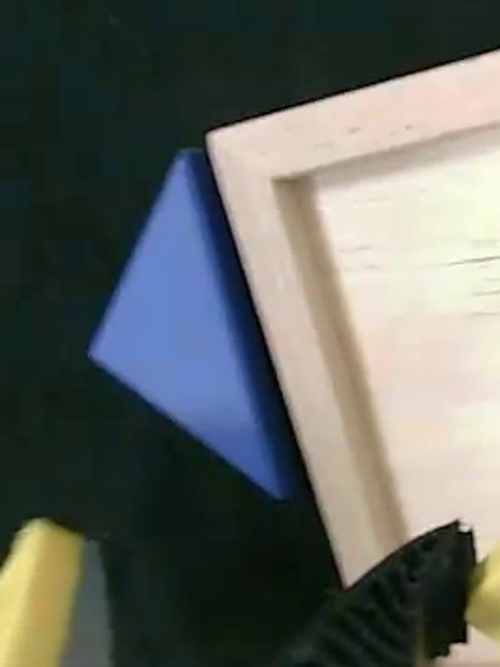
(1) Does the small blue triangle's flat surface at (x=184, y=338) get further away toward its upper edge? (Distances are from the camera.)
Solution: no
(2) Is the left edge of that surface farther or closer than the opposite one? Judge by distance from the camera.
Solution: farther
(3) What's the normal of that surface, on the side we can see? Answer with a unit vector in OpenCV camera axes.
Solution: (-0.57, 0.20, -0.79)
